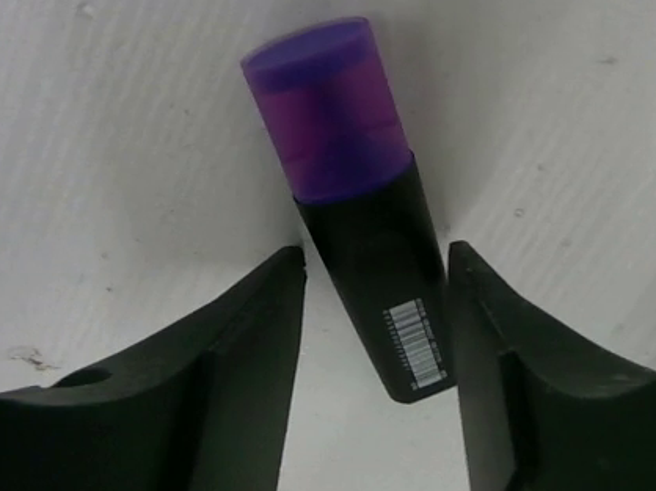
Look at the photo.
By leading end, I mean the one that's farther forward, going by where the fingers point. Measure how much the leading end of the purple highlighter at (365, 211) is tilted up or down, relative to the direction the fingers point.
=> 70° up.
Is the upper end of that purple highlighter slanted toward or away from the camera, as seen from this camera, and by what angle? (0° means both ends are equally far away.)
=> 35° toward the camera.
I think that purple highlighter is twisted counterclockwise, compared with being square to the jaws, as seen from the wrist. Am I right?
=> Yes.
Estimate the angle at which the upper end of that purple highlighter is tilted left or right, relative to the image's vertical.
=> 18° left.
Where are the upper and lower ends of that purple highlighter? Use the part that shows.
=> (305, 28) and (428, 396)
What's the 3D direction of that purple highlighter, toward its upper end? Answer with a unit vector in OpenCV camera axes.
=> x=-0.30, y=-0.78, z=-0.54
